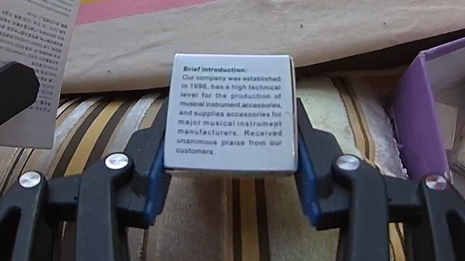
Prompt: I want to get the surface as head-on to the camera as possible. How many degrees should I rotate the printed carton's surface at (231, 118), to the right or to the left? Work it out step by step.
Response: Normal (right, down, forward): (-0.03, -0.22, -0.97)
Result: Turn it 2° right.

